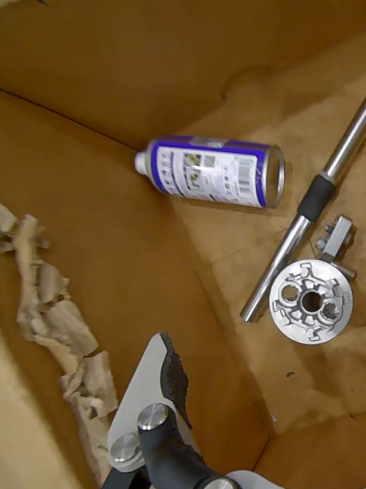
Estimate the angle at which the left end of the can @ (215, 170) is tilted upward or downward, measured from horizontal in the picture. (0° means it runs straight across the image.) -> 6° up.
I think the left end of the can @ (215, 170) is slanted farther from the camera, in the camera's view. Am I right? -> Yes.
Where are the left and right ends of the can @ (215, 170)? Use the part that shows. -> (134, 163) and (284, 178)
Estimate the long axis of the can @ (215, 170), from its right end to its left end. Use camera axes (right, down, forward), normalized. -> x=-0.82, y=-0.09, z=0.56
